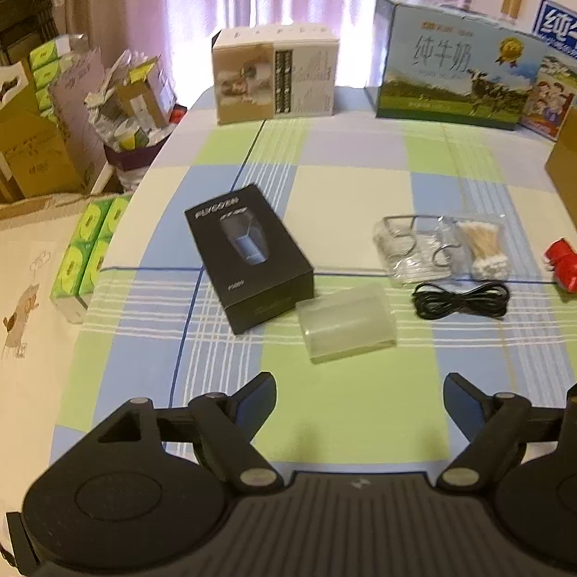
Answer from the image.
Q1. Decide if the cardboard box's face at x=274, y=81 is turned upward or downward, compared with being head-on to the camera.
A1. down

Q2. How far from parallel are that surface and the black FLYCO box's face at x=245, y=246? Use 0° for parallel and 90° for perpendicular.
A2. 89°

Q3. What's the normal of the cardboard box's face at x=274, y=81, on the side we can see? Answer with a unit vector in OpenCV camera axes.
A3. (0.13, 0.81, -0.57)

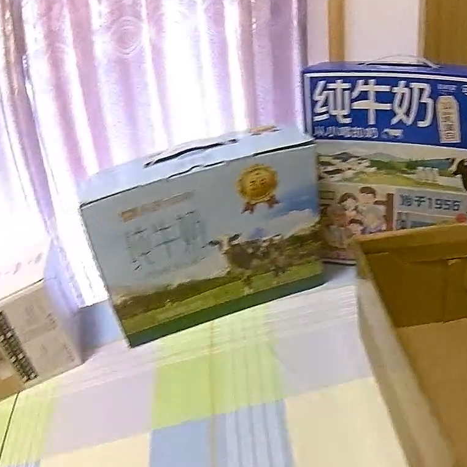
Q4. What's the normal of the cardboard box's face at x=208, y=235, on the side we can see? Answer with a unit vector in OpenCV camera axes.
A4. (0.20, 0.40, -0.89)

